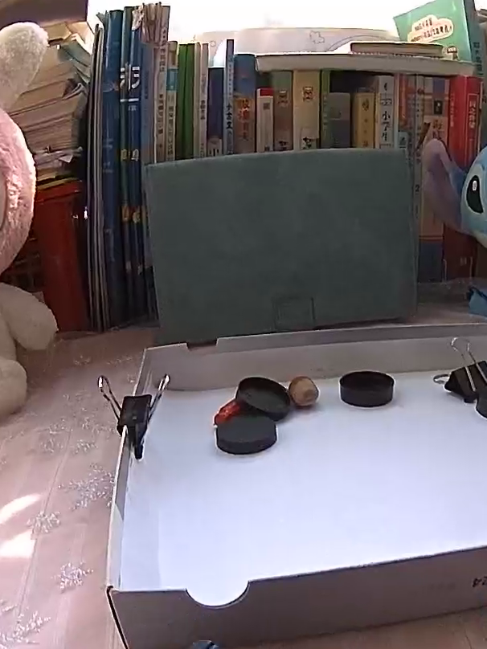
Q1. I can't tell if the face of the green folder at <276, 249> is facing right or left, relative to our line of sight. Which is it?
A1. Right.

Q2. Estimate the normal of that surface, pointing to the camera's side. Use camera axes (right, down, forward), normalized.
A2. x=0.12, y=0.08, z=-0.99

